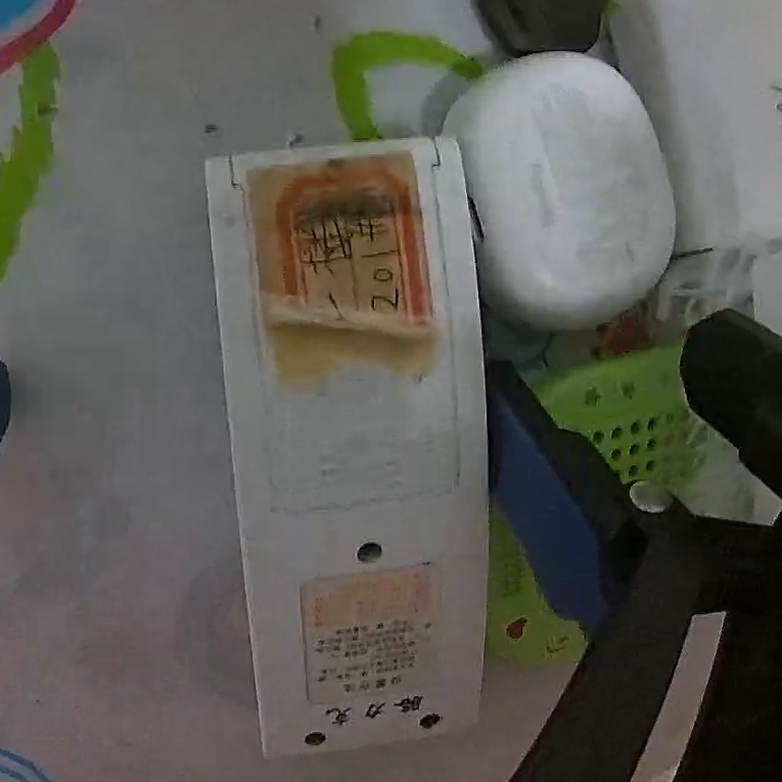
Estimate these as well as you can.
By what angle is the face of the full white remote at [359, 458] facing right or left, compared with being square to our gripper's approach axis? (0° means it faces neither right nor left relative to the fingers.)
Left by 3 deg.

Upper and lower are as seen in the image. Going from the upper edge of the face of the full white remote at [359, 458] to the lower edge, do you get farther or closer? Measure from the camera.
Farther.

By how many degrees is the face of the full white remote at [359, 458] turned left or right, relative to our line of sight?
Right by 10 deg.

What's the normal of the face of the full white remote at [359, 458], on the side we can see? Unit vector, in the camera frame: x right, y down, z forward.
x=0.22, y=0.18, z=-0.96

